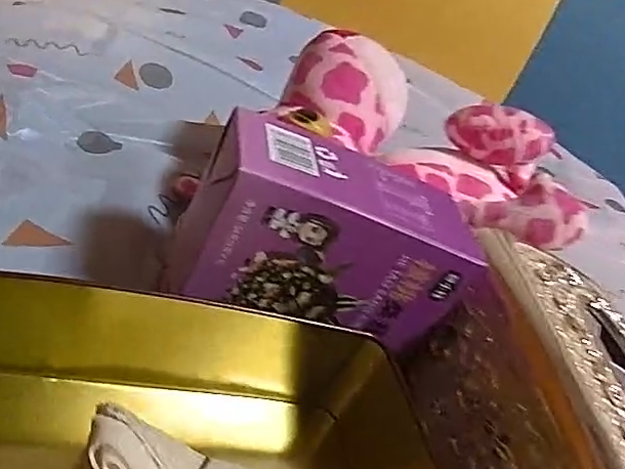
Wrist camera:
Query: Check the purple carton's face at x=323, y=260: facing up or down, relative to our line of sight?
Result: down
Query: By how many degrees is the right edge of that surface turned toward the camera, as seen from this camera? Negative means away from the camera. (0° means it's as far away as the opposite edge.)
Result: -10
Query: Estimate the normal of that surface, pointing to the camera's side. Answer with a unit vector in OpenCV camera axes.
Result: x=0.13, y=0.54, z=-0.83
